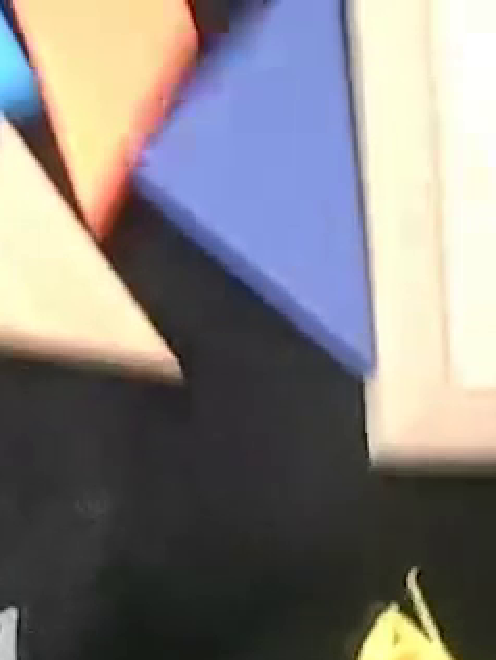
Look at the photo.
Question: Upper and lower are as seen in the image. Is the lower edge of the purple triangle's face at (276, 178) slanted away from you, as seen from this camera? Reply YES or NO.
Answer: NO

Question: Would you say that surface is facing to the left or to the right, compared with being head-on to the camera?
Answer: right

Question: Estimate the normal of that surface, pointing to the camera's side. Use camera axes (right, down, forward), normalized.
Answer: x=0.12, y=-0.31, z=-0.94

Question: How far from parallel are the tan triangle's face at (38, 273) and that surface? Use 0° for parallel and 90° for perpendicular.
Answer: 2°

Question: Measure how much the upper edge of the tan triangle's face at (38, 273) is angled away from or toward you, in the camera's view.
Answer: away by 19°

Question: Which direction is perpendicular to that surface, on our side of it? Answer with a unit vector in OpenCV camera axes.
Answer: x=0.13, y=-0.27, z=-0.95

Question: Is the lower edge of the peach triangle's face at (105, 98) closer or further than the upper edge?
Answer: closer

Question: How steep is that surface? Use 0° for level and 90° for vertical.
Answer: 1°

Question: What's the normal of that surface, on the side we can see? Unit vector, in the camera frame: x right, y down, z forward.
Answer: x=0.13, y=-0.29, z=-0.95

